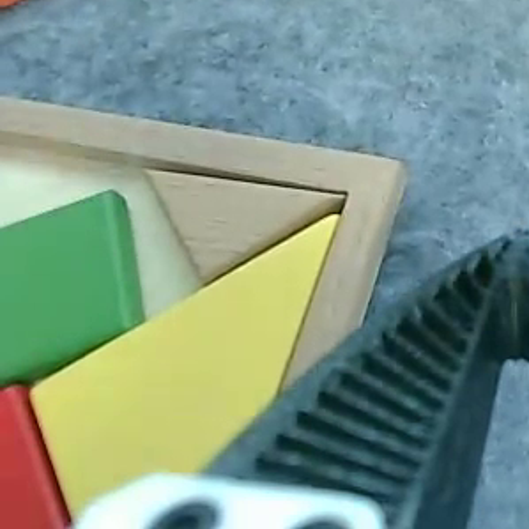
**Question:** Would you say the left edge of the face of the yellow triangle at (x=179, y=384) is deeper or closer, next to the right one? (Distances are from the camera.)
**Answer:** Deeper

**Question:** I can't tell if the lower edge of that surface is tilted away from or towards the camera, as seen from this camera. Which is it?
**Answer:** Towards the camera

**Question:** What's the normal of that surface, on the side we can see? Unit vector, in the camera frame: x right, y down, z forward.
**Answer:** x=-0.33, y=-0.31, z=-0.89

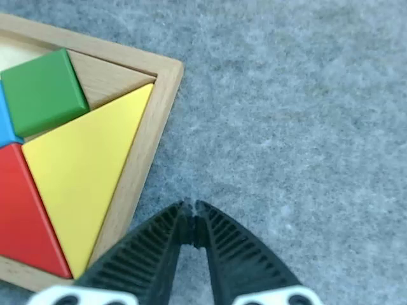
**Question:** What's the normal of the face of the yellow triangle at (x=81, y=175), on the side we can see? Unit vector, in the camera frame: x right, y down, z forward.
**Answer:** x=-0.02, y=-0.19, z=-0.98

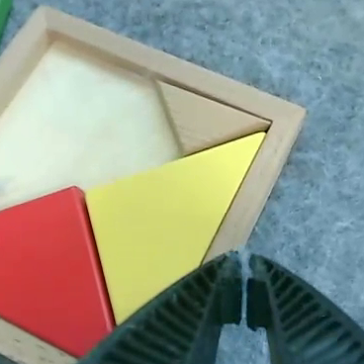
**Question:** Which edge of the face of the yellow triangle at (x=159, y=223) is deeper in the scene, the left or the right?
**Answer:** The left edge

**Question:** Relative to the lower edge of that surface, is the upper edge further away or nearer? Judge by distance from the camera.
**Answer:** Further away

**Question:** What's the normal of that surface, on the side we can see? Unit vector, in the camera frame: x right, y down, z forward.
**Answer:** x=-0.18, y=-0.31, z=-0.93

